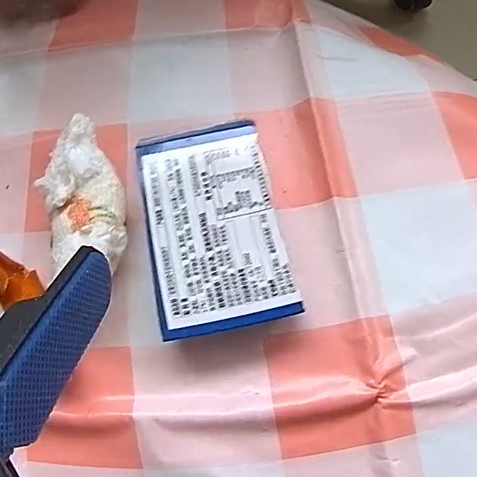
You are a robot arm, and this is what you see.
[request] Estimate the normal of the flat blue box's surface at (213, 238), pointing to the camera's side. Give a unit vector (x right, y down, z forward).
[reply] x=-0.06, y=-0.36, z=-0.93
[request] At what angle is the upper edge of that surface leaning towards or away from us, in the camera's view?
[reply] away by 21°
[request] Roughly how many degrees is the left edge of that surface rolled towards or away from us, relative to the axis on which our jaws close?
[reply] towards by 3°
